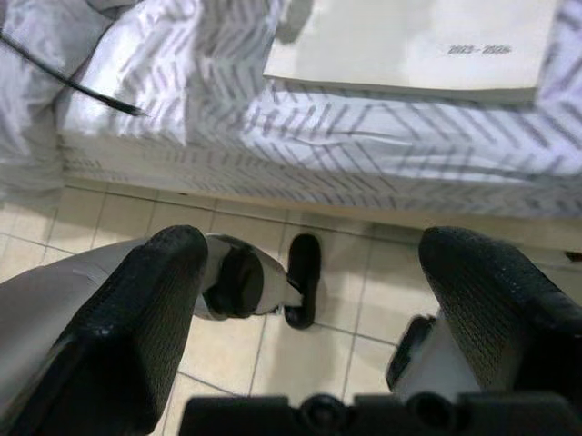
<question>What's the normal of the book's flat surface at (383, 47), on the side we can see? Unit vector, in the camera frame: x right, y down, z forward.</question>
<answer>[-0.40, -0.09, -0.91]</answer>
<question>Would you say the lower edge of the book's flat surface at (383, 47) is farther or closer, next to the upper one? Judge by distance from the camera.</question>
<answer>Closer.</answer>
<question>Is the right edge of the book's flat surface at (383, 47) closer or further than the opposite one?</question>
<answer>Closer.</answer>
